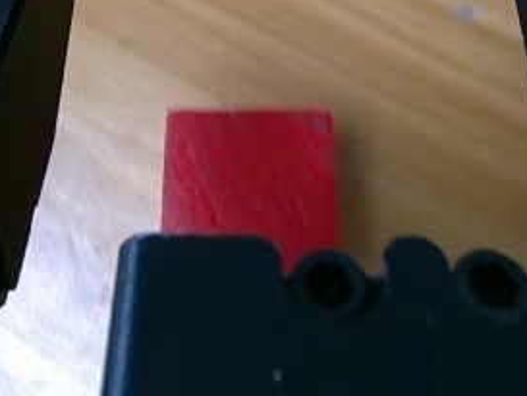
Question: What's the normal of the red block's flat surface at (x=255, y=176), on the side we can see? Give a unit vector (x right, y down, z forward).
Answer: [-0.05, -0.12, -0.99]

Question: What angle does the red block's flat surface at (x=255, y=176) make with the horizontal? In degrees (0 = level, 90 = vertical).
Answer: 2°

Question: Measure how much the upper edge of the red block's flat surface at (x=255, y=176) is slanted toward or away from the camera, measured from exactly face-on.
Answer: 8° away from the camera

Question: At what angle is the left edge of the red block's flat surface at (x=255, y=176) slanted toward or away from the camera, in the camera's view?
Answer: 3° away from the camera

